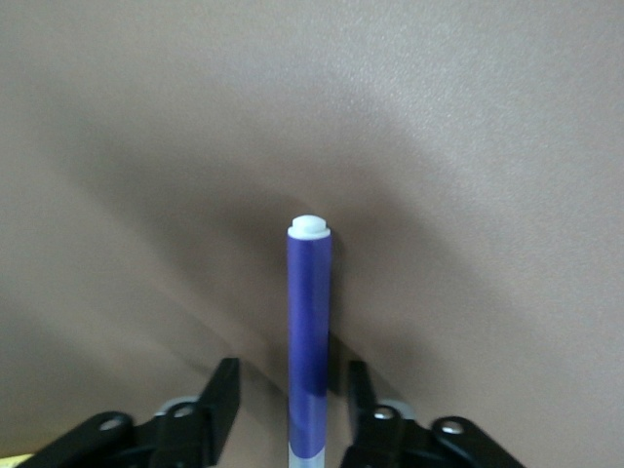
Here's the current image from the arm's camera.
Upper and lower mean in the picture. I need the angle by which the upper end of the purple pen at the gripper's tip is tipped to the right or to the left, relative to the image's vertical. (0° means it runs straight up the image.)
to the right by 1 degree
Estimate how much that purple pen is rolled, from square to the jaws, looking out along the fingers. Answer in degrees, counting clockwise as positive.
2
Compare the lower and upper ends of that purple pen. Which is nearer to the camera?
the upper end
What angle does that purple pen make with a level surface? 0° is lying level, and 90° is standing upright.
1 degree
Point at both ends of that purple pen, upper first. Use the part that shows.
(x=310, y=215) and (x=306, y=467)
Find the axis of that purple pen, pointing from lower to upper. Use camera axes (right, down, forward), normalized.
x=0.02, y=-0.97, z=-0.25
